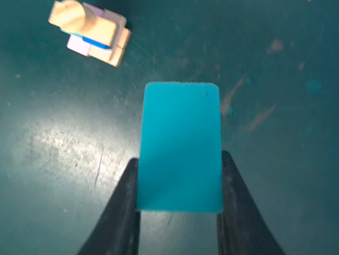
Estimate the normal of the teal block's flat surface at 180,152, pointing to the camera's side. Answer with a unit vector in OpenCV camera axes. (-0.01, 0.00, -1.00)
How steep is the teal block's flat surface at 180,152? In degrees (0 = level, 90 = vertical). 17 deg.
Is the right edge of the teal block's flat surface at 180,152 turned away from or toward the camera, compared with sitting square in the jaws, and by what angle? 1 deg toward.
